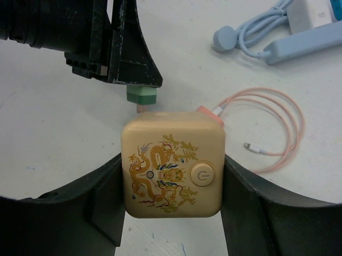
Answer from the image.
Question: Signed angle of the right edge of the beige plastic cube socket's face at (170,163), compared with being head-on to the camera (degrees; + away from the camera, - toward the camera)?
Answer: 0

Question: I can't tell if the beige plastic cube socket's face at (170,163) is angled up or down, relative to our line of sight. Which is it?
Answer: down

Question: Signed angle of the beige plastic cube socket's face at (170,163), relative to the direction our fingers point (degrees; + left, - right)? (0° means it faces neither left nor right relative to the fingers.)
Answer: -2

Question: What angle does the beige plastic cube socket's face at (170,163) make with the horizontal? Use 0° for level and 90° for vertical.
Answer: 29°

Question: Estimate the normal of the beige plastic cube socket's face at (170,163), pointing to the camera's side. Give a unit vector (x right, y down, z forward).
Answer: (0.01, 0.08, -1.00)

